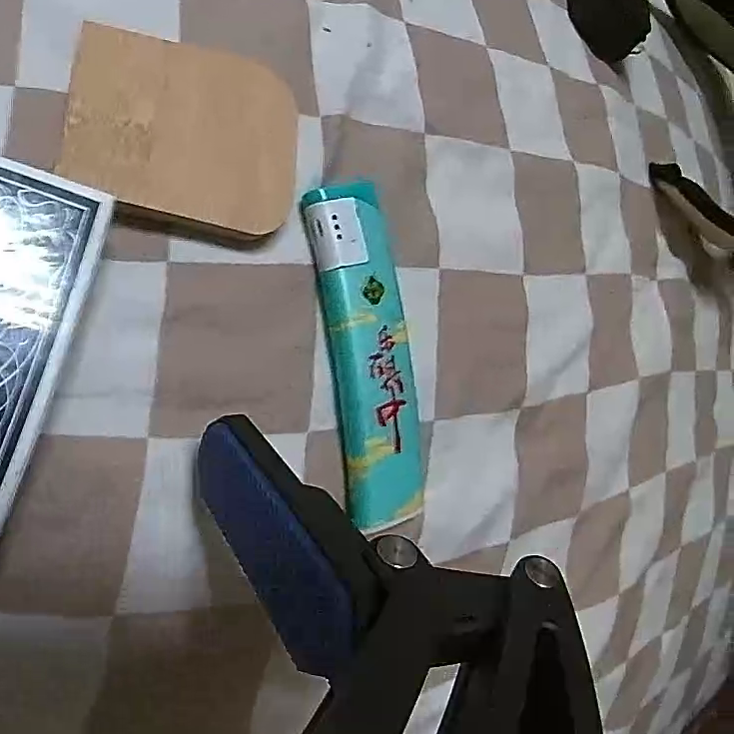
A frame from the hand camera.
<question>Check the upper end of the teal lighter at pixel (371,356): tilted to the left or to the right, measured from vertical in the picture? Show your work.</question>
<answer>Ends: upper (335,182); lower (385,532)
Result: Left</answer>
